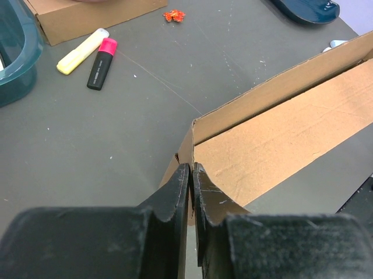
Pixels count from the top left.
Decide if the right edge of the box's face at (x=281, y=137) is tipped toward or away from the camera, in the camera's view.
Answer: away
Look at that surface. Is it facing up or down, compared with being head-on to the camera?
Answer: up
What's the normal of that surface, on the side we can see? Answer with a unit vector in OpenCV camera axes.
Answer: [0.17, -0.35, -0.92]
